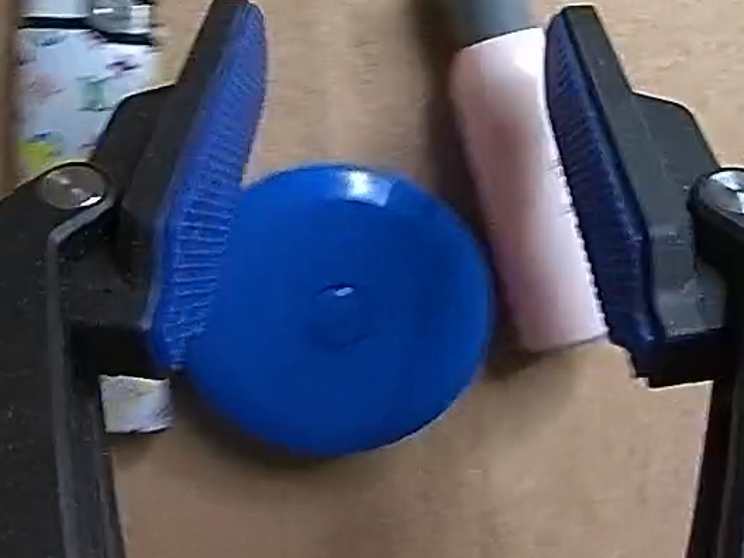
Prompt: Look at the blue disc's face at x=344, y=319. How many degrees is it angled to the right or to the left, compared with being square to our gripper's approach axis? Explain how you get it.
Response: Normal (right, down, forward): [0.19, 0.15, -0.97]
Fingers: [0.02, -0.74, 0.68]
Result: right by 16 deg

